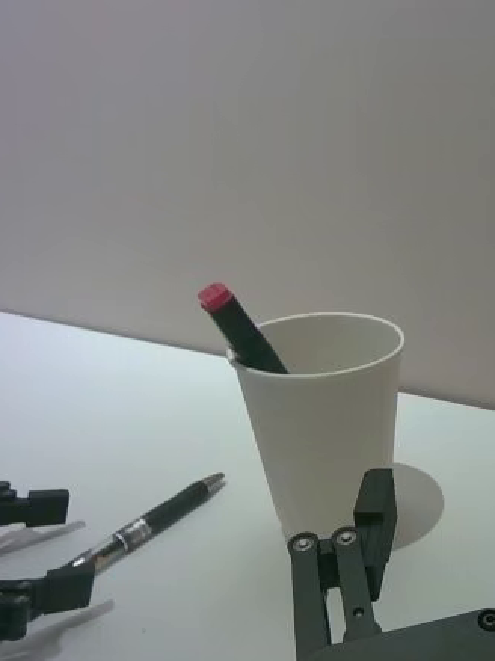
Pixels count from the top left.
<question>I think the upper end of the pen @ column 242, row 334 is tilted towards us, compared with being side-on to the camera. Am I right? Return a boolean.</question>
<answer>True</answer>
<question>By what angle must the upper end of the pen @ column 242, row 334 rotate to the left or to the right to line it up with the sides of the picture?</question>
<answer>Turn it right by 39 deg.</answer>
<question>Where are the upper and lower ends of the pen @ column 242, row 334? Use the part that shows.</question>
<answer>column 205, row 287 and column 278, row 378</answer>
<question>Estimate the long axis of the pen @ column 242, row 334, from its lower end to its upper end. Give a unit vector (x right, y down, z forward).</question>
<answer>x=-0.52, y=-0.70, z=-0.50</answer>
